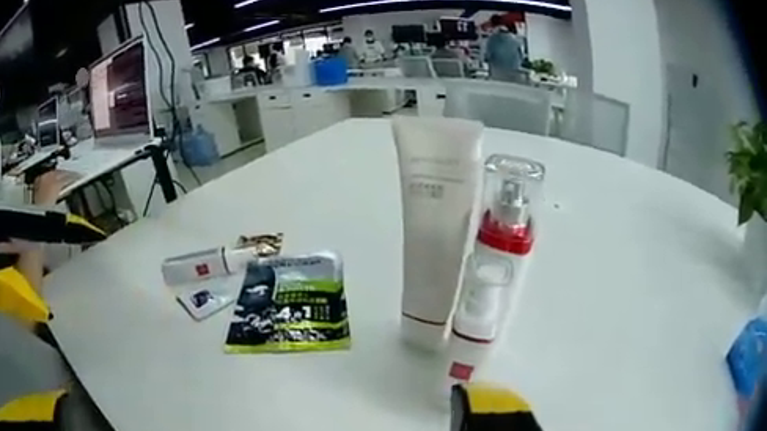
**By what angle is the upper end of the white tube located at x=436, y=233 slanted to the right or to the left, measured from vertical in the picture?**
5° to the right.

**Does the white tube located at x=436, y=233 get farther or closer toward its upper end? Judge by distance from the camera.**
Closer.

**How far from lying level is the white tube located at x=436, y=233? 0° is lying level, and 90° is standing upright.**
86°.

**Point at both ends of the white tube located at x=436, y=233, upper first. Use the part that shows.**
x=439, y=118 and x=418, y=347

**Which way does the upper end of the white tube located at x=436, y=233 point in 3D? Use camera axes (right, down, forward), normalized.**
x=0.01, y=-0.92, z=-0.40

